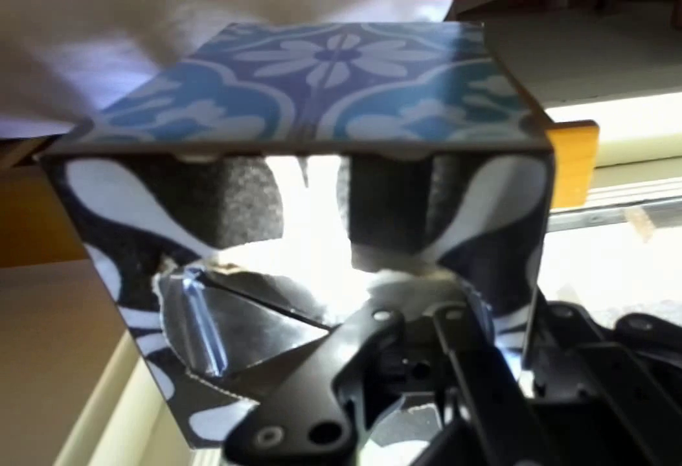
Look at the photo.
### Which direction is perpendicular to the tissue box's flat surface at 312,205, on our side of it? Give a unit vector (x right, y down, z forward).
[-0.15, 0.56, -0.81]

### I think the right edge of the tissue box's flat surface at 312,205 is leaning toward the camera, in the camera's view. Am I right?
Yes

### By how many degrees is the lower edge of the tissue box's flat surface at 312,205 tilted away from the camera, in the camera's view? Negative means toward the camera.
32

